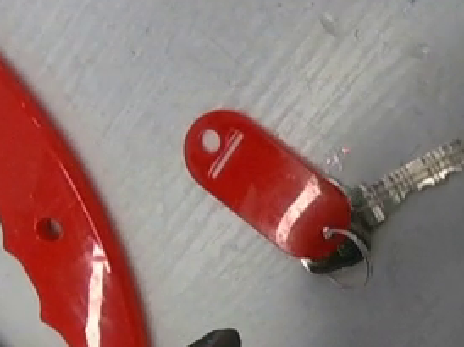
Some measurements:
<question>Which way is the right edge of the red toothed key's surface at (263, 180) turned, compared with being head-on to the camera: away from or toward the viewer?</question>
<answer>toward</answer>
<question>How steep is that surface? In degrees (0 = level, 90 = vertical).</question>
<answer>4°</answer>
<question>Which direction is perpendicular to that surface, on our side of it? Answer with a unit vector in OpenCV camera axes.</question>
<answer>(-0.36, 0.08, -0.93)</answer>
